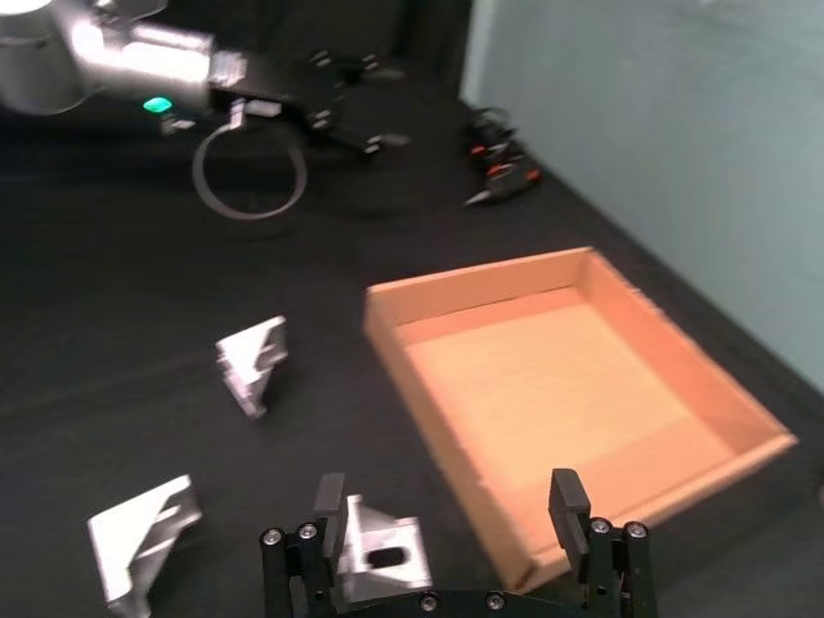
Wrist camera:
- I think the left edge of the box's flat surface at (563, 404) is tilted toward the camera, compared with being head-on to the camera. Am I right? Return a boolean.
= True
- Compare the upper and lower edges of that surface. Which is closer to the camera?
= Lower
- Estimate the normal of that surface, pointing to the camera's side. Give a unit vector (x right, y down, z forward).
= (0.17, -0.73, -0.67)
